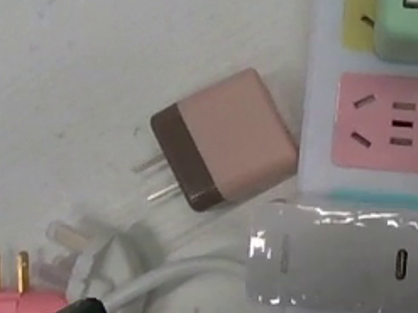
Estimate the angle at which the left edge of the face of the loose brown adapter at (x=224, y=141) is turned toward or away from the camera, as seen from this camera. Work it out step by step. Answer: Normal (right, down, forward): (-0.20, -0.09, -0.98)
Result: 10° away from the camera
